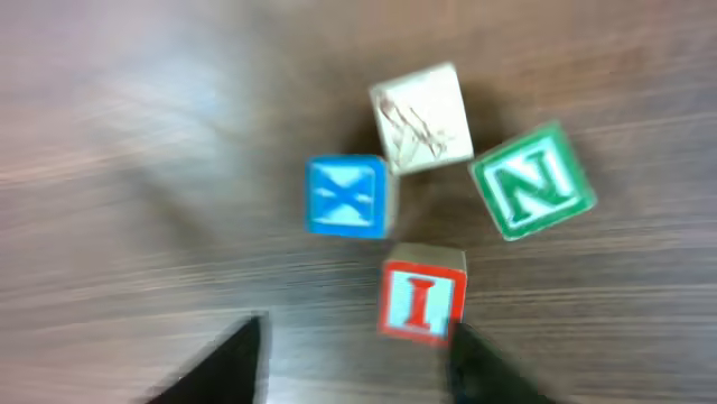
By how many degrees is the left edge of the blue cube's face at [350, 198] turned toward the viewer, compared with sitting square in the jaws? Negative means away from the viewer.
-15
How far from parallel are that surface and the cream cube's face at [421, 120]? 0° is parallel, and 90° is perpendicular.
2°
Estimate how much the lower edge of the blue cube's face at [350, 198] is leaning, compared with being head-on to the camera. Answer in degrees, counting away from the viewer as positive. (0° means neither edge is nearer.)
7
